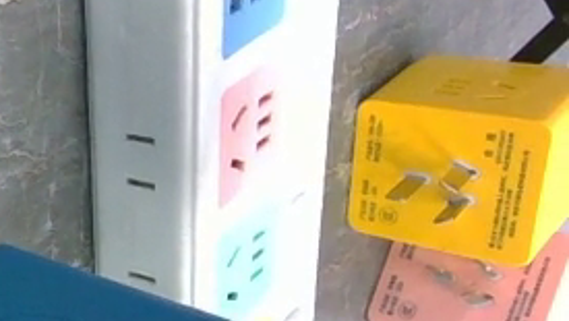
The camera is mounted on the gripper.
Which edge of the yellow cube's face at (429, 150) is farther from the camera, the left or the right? Left.
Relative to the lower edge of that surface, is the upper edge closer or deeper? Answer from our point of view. Closer.
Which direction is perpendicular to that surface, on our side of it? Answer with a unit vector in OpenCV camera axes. x=-0.40, y=0.31, z=-0.86
